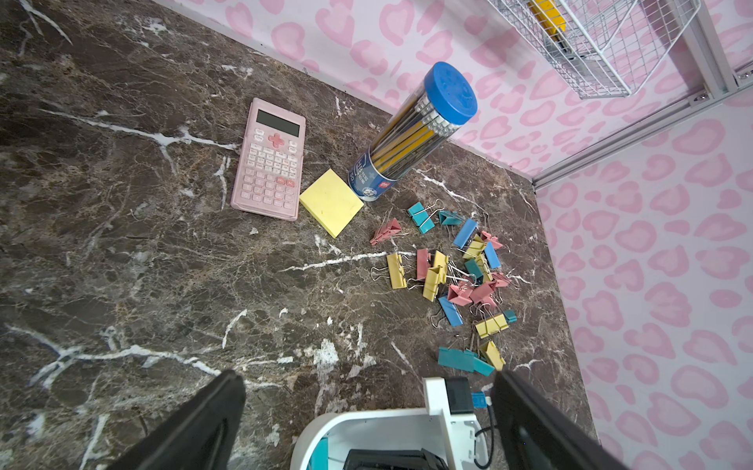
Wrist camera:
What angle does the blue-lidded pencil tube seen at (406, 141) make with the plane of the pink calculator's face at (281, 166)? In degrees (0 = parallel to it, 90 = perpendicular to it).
90 degrees.
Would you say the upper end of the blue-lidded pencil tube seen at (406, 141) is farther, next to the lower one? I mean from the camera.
No.
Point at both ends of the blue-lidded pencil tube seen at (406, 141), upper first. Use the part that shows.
(465, 79) and (355, 193)
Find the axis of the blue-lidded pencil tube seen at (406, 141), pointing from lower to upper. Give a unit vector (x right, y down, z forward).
[0.53, -0.34, -0.78]
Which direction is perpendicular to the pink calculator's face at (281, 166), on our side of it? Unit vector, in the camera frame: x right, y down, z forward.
[0.53, -0.33, -0.78]
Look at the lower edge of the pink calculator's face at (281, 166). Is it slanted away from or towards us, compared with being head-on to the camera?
Towards.
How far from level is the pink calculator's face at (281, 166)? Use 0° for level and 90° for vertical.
1 degree.
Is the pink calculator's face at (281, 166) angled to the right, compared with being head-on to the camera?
Yes.
